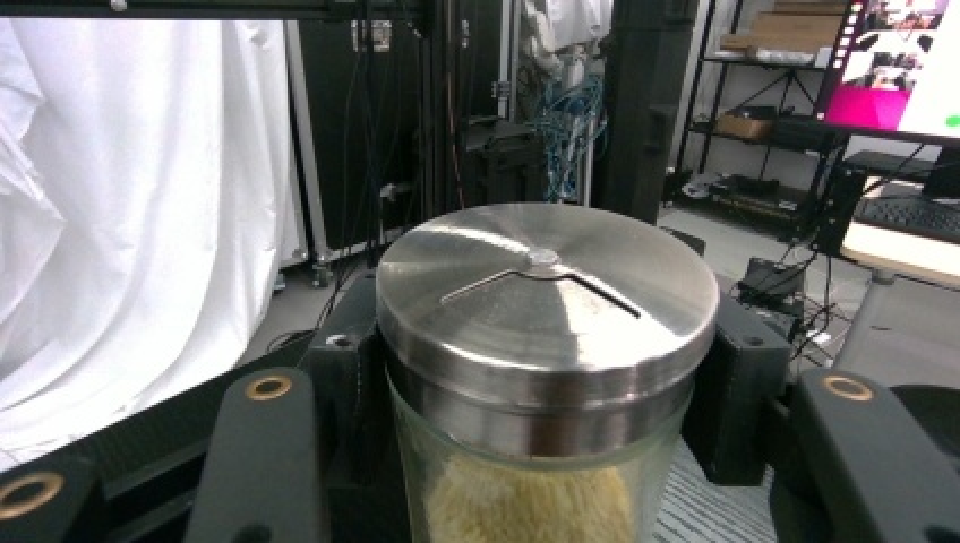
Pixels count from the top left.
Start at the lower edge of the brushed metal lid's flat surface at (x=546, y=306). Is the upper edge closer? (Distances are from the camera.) no
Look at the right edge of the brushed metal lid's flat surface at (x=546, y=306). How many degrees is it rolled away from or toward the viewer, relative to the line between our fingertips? 0°
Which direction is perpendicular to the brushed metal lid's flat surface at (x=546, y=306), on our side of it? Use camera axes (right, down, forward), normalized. (0.01, -0.84, -0.54)
